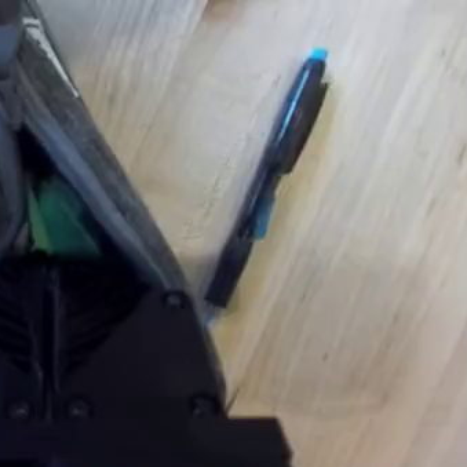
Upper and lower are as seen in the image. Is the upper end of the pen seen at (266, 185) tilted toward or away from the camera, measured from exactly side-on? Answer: Away
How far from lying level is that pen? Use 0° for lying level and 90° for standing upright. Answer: 1°
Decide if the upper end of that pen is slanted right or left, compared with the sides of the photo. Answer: Right
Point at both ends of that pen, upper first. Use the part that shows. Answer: (327, 50) and (213, 304)
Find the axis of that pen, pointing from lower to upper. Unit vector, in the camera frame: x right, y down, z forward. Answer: (0.38, -0.92, 0.13)
